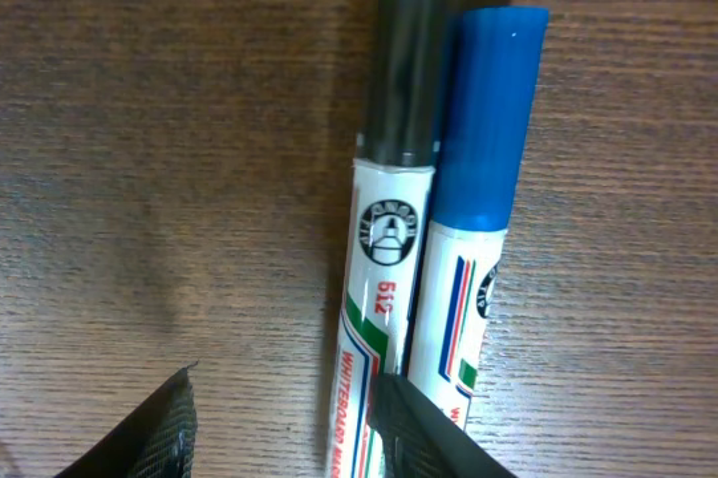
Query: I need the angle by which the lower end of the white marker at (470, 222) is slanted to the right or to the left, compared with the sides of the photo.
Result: Left by 10 degrees
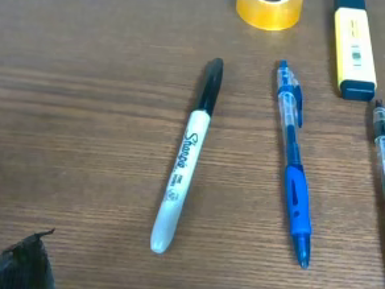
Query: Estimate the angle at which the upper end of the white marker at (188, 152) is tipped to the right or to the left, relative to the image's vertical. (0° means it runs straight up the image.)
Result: Right by 19 degrees
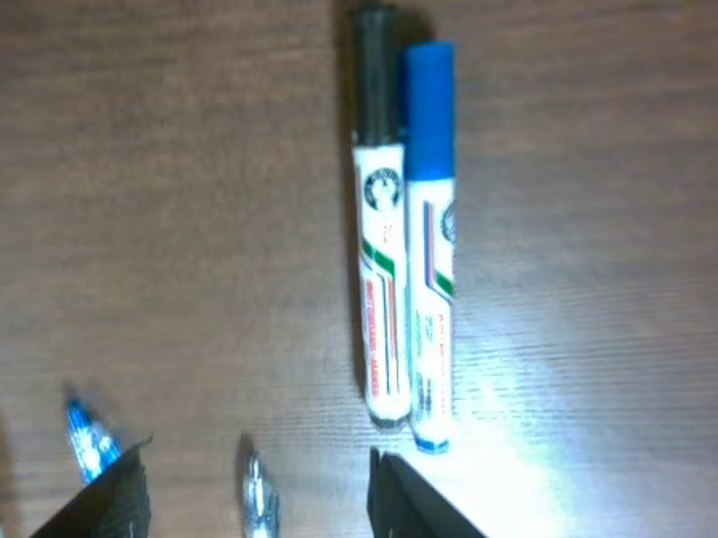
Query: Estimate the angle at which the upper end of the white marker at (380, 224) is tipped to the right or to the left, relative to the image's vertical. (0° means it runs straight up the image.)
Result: Left by 2 degrees
